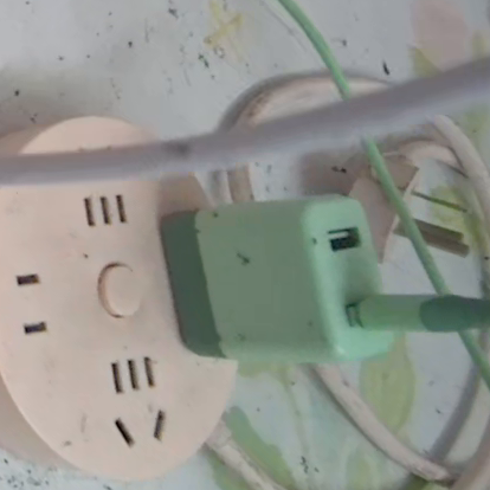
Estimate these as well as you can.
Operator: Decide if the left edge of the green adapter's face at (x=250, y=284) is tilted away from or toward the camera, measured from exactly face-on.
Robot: away
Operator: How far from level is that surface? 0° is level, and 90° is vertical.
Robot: 89°
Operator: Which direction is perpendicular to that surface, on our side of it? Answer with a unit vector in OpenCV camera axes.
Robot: x=-0.57, y=0.11, z=-0.81
